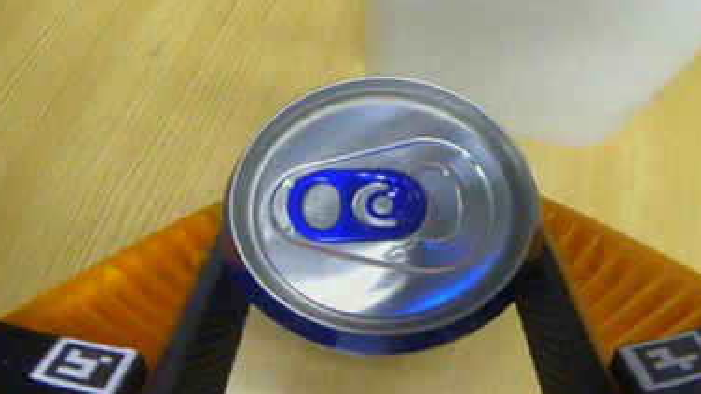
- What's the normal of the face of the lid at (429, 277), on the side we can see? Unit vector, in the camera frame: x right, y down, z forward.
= [0.04, -0.03, -1.00]
